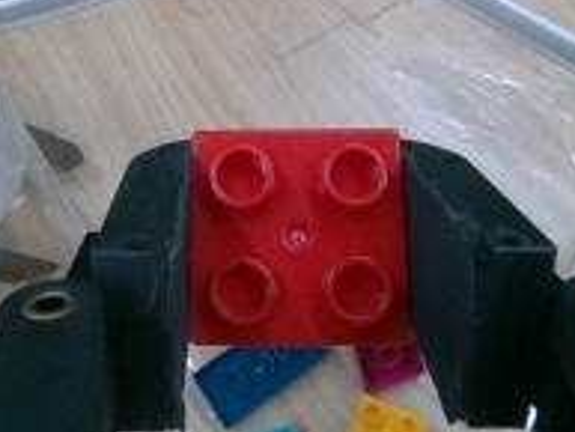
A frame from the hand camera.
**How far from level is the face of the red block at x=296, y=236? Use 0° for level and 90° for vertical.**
20°

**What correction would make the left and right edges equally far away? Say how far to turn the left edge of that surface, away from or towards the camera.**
turn it 1° away from the camera

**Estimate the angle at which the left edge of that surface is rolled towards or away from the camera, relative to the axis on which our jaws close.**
5° away

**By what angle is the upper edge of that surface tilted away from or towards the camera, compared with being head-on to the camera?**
0°

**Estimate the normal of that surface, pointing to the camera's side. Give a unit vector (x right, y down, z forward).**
[0.00, -0.03, -1.00]

